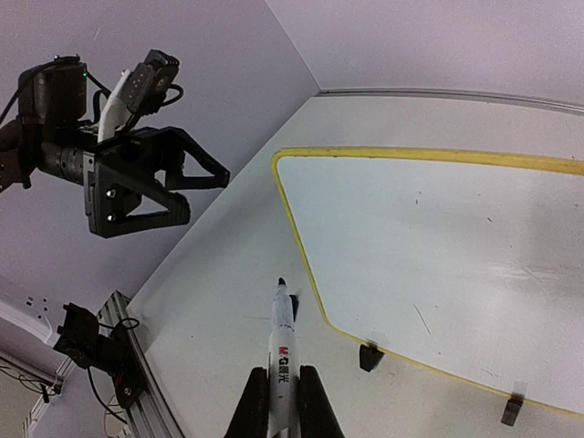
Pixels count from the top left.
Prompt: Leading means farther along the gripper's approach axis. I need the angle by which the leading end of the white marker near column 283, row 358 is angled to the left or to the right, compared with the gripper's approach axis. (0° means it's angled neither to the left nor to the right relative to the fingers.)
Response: 0°

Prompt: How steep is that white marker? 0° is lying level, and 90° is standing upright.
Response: 19°

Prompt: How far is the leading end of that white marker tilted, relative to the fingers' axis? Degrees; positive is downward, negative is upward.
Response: 3

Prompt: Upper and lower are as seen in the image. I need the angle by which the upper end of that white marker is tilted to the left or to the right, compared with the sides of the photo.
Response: 0°

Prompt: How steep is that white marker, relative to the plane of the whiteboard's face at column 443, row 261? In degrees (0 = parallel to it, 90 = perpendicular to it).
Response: 46°

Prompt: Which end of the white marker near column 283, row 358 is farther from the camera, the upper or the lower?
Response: the upper end

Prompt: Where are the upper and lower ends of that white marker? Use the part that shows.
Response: column 283, row 278 and column 284, row 437

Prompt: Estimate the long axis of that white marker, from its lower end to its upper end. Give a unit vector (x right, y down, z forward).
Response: (-0.03, -0.39, 0.92)

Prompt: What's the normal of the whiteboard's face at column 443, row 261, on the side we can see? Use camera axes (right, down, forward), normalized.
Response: (-0.62, 0.53, -0.57)

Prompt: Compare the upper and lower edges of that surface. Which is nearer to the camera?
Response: the upper edge

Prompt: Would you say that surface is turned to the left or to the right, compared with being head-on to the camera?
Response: to the left

